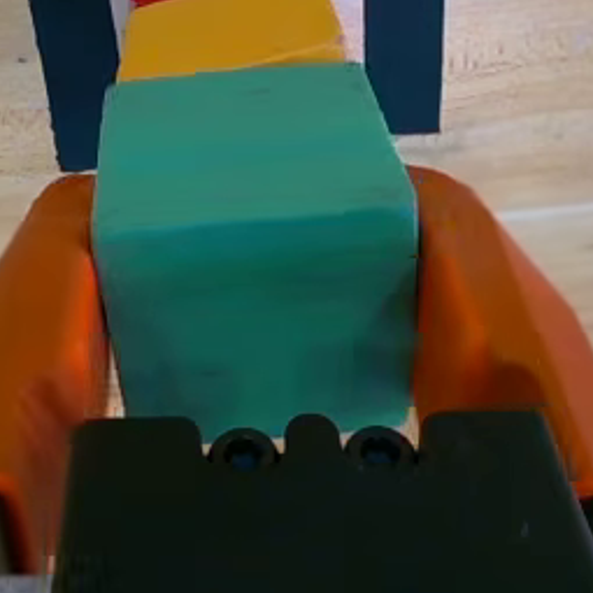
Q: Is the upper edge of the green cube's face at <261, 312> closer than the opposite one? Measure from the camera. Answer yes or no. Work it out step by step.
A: Normal (right, down, forward): (0.09, 0.64, -0.76)
Result: Yes.
